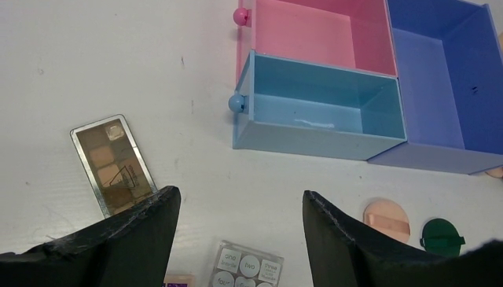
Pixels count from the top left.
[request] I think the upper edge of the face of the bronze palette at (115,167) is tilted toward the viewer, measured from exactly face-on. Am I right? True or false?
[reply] false
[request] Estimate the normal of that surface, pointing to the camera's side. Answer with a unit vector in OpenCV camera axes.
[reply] x=0.25, y=-0.35, z=-0.90
